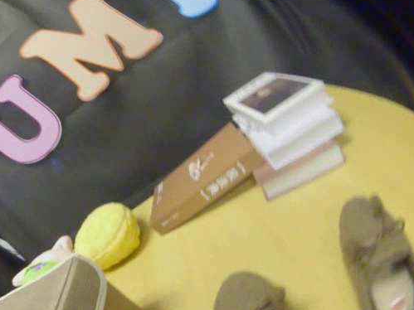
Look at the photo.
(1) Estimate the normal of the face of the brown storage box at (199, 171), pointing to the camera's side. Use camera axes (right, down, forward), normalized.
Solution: [-0.66, -0.67, -0.34]
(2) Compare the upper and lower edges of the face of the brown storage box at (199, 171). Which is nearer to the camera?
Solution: The lower edge.
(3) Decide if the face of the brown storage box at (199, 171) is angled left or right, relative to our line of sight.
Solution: Left.
